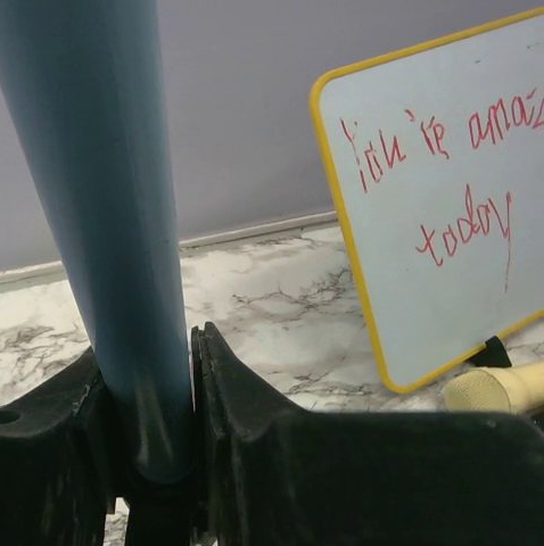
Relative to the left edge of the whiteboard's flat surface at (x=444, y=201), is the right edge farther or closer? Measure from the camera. Farther.
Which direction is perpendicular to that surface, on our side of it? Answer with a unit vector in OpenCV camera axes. [0.49, 0.09, -0.87]
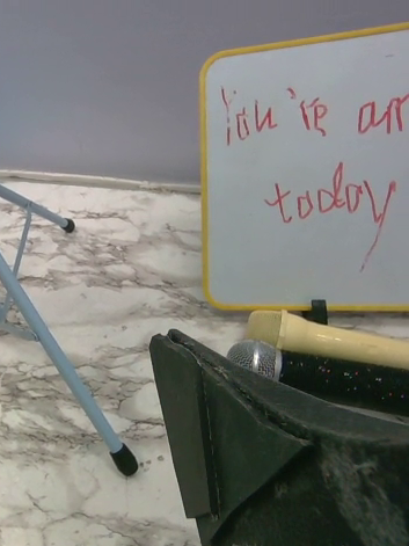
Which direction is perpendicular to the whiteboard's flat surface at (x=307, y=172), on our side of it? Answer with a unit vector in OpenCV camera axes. [0.03, 0.13, -0.99]
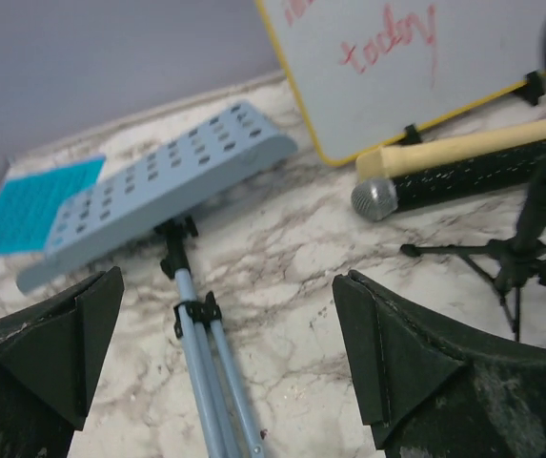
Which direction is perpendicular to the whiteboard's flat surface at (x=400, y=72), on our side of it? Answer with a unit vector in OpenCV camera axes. [-0.01, 0.30, -0.95]
